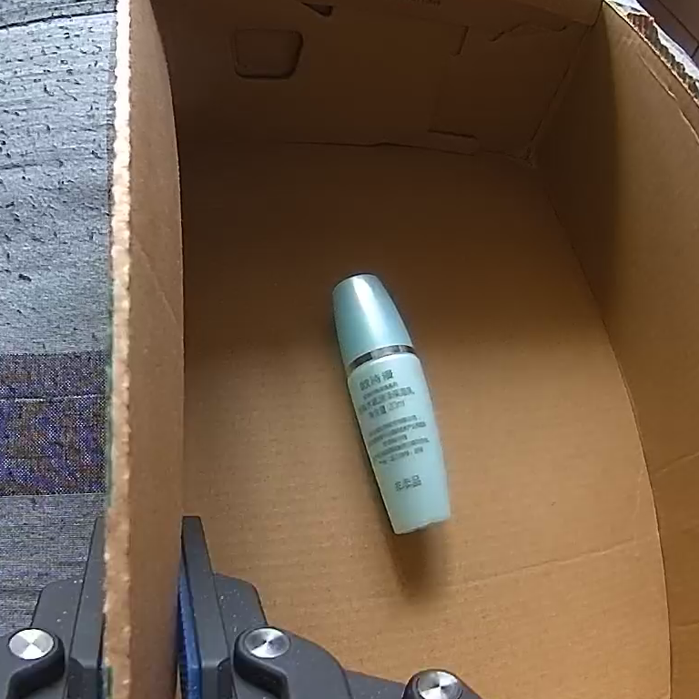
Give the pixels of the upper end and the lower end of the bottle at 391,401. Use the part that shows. 353,276 and 421,528
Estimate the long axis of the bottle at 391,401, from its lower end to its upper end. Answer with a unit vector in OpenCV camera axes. x=-0.26, y=-0.91, z=0.33
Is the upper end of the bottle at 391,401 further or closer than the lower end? Further.
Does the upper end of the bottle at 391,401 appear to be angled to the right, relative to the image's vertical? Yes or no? No.
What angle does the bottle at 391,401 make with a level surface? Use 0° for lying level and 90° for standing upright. 4 degrees.
